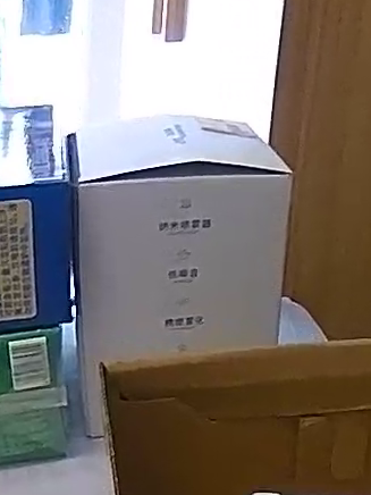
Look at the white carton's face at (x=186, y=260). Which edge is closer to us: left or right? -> Left.
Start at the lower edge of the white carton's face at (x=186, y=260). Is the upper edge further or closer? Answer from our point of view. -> Closer.
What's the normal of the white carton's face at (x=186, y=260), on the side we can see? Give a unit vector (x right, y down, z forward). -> x=0.20, y=0.34, z=-0.92
